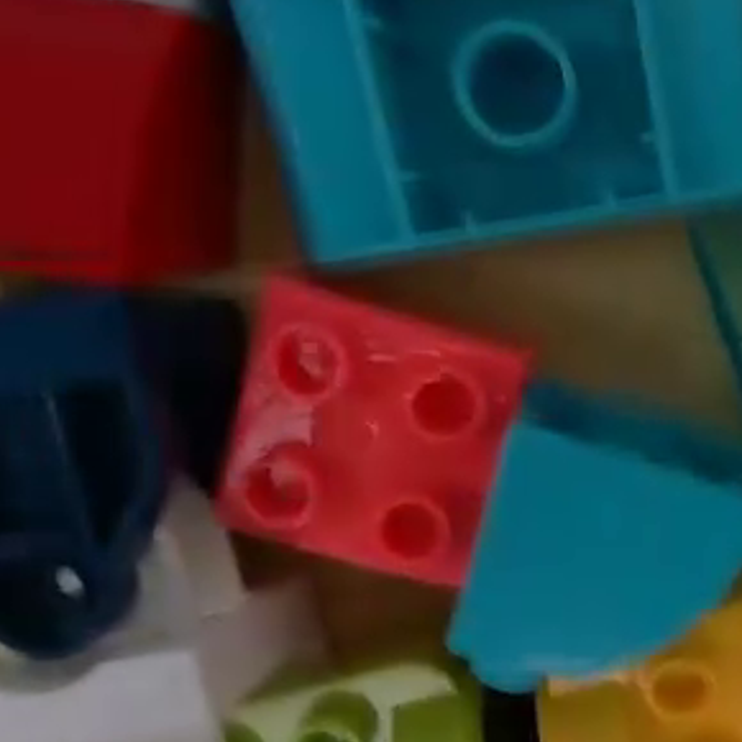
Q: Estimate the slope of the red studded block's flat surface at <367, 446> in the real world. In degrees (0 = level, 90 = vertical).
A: 4 degrees
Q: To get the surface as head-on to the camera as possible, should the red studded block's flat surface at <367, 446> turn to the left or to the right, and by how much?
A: turn it 15 degrees to the right
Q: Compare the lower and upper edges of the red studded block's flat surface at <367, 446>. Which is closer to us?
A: the upper edge
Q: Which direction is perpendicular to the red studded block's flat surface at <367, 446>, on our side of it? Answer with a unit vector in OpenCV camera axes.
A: x=-0.25, y=0.08, z=-0.97
